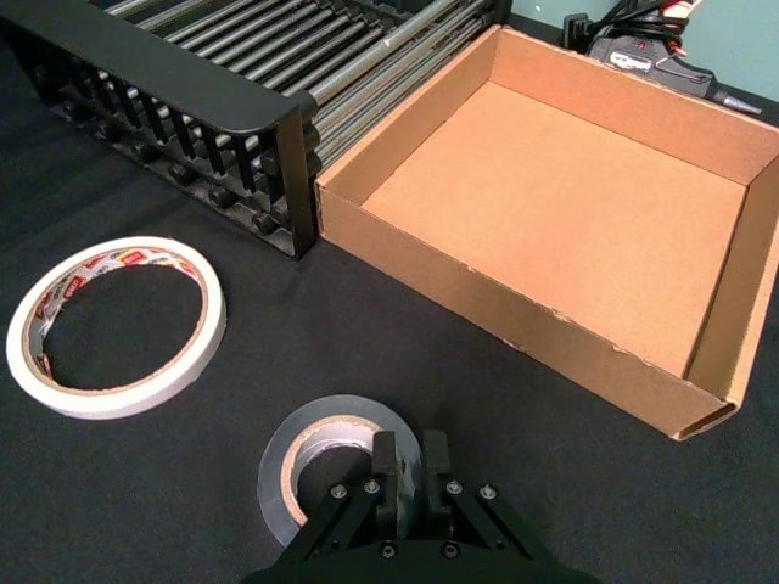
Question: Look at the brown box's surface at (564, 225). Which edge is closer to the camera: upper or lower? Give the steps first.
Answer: Normal (right, down, forward): (0.05, -0.57, -0.82)
Result: the lower edge

